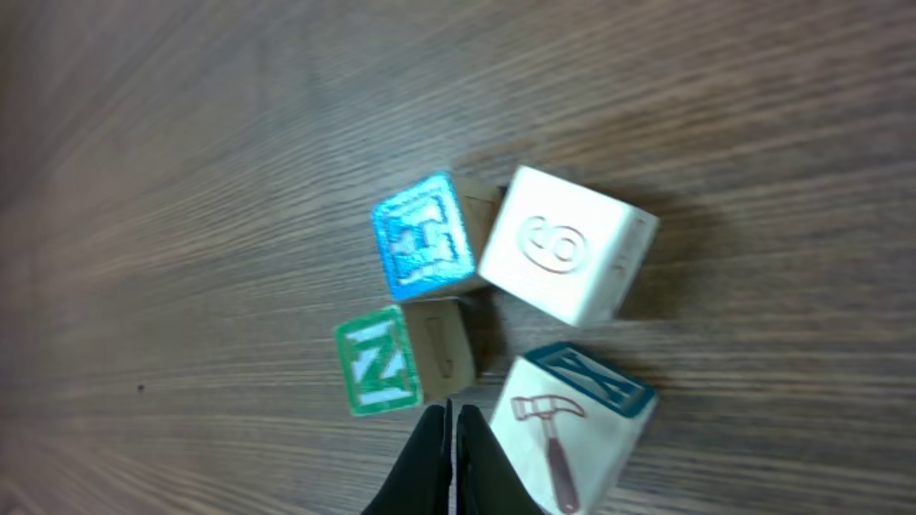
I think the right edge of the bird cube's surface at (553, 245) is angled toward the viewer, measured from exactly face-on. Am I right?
yes
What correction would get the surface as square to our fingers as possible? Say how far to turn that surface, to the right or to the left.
turn it right by 36 degrees
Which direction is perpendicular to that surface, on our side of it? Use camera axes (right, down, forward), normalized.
[-0.55, -0.02, -0.84]
